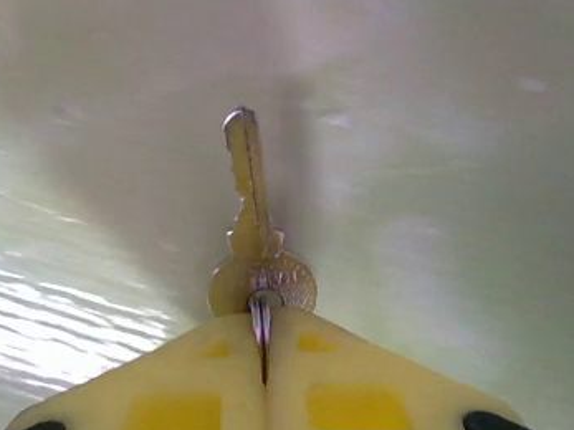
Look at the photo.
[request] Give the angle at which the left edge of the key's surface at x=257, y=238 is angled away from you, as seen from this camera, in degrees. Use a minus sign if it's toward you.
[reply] 10
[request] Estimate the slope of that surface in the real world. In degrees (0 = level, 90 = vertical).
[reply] 3 degrees
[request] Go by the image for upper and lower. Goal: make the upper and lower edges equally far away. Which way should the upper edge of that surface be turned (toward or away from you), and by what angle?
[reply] turn it away from me by 8 degrees
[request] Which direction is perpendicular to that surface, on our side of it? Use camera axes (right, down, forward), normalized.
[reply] (-0.13, 0.11, -0.99)
